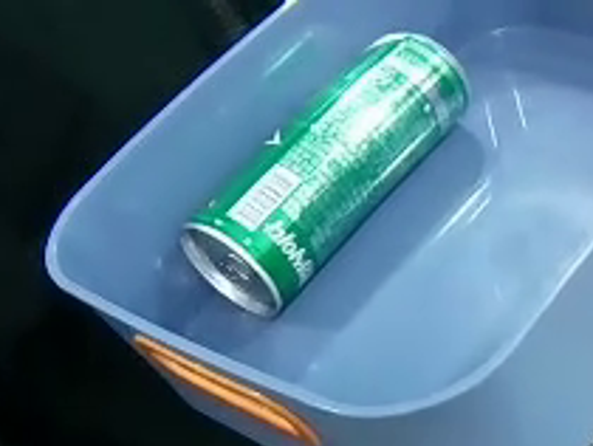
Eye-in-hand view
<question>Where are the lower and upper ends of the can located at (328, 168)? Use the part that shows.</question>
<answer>(214, 288) and (449, 53)</answer>
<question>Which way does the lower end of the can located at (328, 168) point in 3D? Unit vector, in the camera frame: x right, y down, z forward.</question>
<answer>x=-0.62, y=0.67, z=-0.41</answer>
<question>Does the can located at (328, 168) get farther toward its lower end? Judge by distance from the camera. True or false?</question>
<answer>false</answer>
